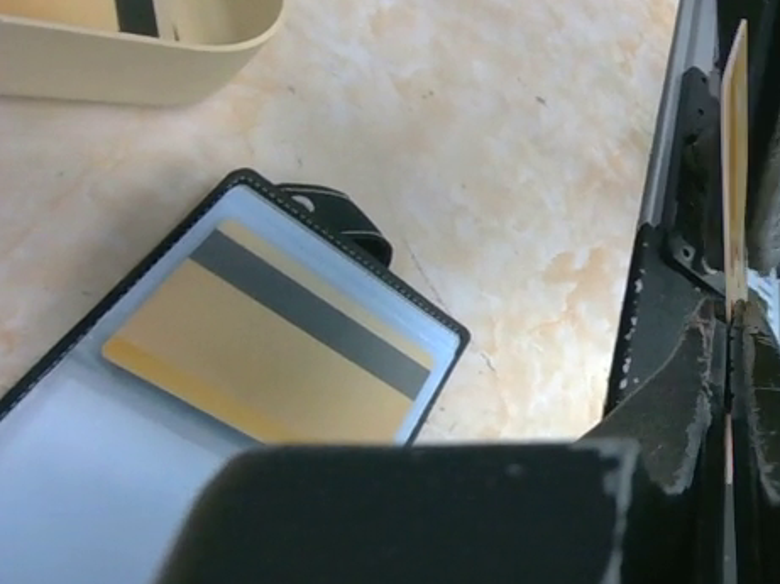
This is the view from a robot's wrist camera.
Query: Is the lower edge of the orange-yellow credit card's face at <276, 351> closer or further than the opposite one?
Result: closer
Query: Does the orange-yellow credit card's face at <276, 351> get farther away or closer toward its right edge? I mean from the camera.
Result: farther away
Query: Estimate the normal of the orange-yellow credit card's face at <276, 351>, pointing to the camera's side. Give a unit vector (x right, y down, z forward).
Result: [0.45, -0.29, -0.85]
